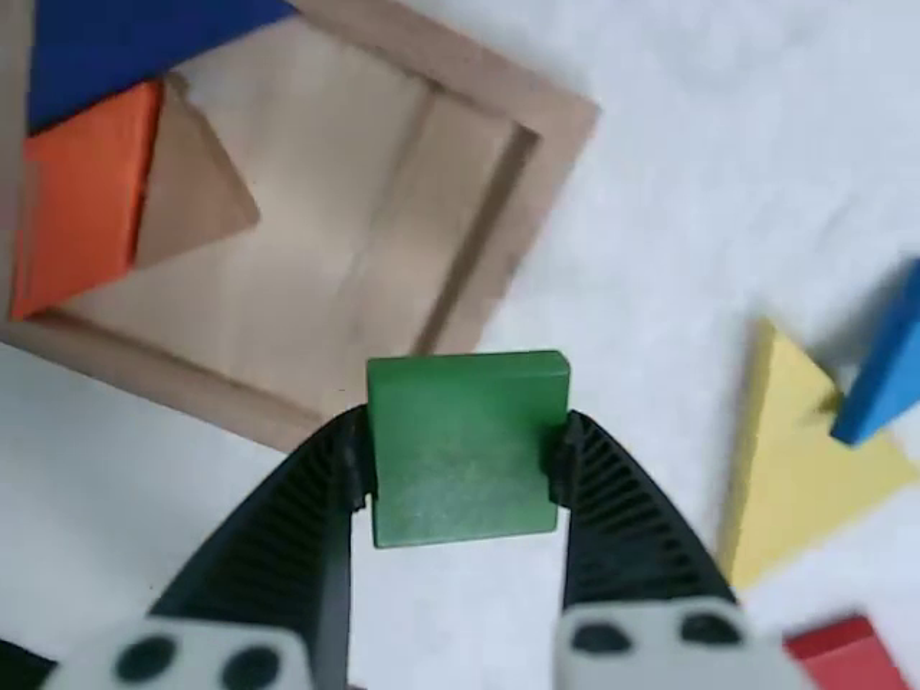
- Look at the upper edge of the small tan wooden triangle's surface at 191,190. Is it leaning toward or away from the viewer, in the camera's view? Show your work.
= Normal (right, down, forward): (-0.06, 0.48, -0.87)
Result: Toward the viewer.
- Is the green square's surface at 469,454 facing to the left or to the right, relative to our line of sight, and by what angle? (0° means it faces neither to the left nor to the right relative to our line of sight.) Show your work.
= Normal (right, down, forward): (0.14, 0.36, -0.92)
Result: To the right by 10°.
